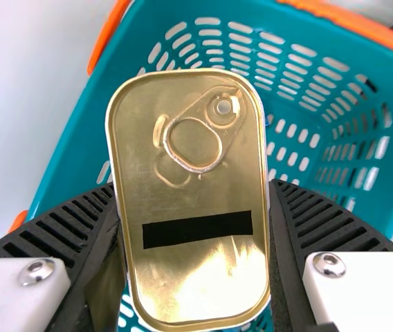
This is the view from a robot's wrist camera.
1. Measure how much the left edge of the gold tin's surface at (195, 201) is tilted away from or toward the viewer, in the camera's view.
2° toward
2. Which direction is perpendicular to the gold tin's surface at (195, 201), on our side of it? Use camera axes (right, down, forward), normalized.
(0.04, 0.07, -1.00)
